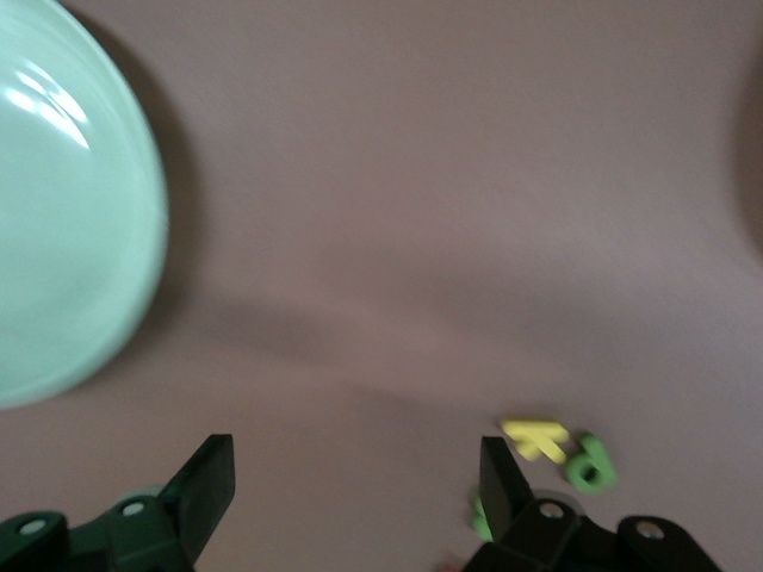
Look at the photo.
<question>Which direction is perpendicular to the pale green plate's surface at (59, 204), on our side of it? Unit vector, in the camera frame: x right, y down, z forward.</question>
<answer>x=0.00, y=0.18, z=-0.98</answer>
